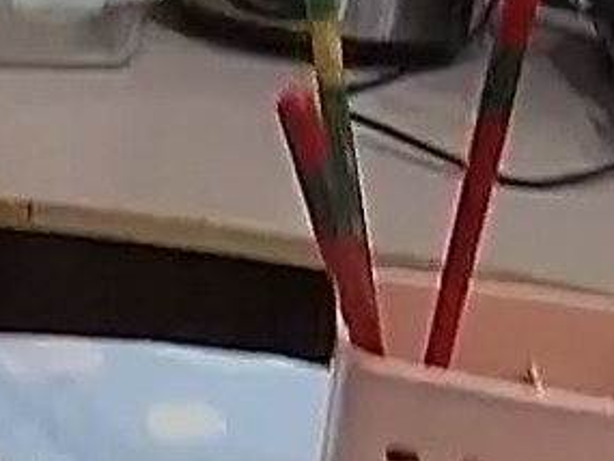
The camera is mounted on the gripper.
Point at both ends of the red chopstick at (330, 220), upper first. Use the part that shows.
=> (287, 85) and (373, 356)
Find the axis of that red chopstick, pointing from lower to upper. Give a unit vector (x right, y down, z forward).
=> x=-0.26, y=-0.77, z=-0.59
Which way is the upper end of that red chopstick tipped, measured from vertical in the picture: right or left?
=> left
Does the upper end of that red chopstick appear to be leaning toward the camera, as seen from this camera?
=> yes
